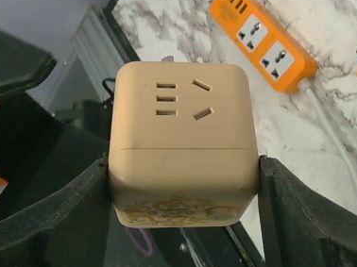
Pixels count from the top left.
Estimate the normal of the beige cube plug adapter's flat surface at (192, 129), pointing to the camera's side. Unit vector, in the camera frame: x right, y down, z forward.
(0.02, -0.42, -0.91)
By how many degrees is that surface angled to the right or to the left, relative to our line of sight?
3 degrees right
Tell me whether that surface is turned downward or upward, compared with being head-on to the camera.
up
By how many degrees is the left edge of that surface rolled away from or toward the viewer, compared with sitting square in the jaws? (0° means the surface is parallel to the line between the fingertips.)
6 degrees toward
